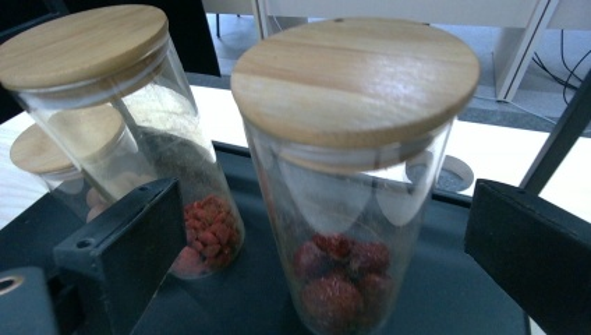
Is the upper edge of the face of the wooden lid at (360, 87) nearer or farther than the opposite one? farther
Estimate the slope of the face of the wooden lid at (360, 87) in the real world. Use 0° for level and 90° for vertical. 1 degree
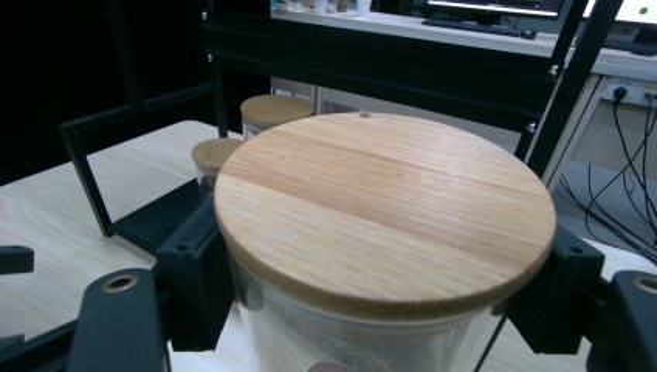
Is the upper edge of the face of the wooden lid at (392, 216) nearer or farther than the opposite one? farther
